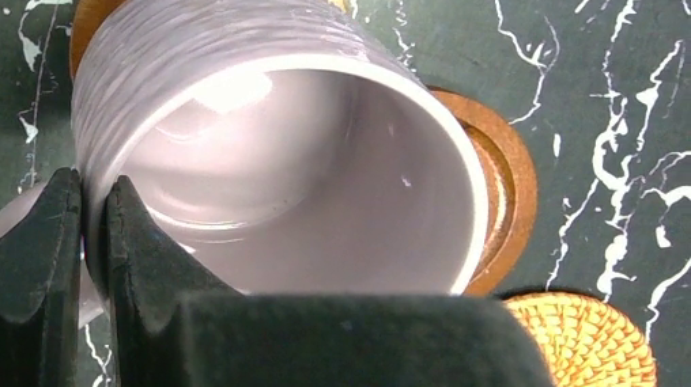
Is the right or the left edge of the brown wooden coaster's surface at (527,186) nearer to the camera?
The left edge.
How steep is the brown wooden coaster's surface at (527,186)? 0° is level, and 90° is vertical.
2 degrees.
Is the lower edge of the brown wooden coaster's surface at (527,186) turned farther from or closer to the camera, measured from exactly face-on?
Farther from the camera.
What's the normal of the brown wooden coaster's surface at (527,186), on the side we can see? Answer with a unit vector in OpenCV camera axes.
x=0.37, y=0.37, z=-0.85
